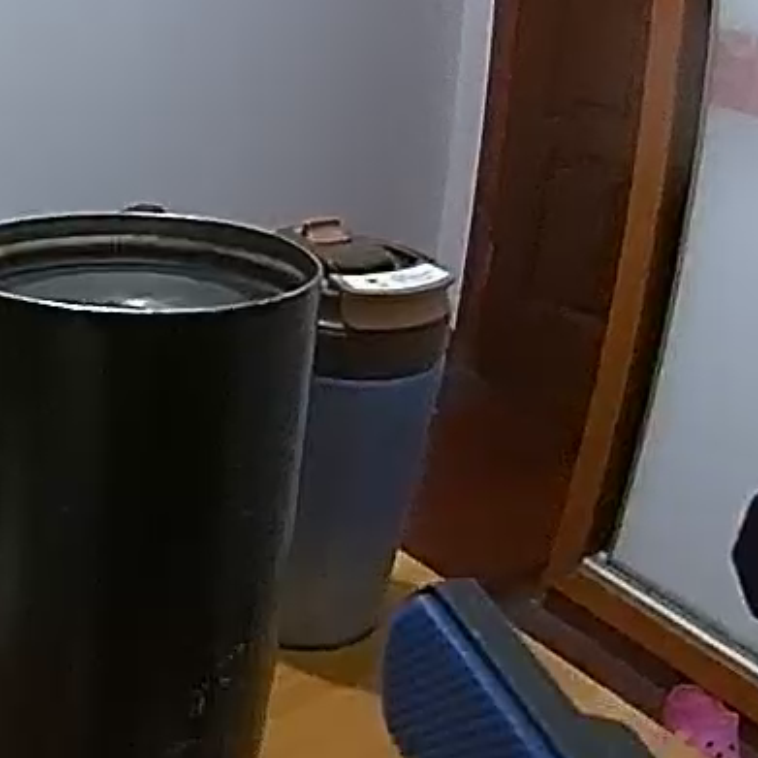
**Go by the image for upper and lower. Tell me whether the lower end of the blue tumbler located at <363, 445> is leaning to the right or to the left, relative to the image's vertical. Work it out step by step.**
Ends: lower <316, 654>; upper <400, 234>
Result: left

